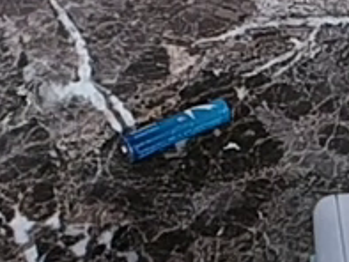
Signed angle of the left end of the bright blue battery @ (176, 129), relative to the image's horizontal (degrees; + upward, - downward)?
-23
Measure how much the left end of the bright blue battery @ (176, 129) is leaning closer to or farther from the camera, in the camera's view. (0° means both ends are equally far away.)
closer to the camera by 21°
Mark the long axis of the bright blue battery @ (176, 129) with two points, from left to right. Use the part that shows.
(124, 152) and (229, 107)
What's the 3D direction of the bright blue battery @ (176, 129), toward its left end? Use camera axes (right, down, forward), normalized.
(-0.87, 0.35, -0.35)
